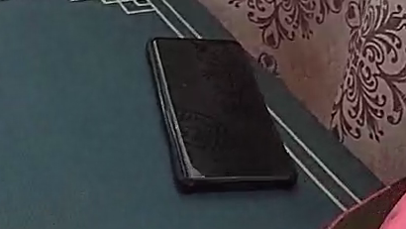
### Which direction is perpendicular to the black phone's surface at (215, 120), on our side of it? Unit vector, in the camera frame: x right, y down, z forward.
(0.18, -0.78, -0.60)

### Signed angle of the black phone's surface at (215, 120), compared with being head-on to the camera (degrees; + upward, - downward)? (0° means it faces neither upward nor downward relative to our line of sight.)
52

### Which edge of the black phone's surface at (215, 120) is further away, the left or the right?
The right edge

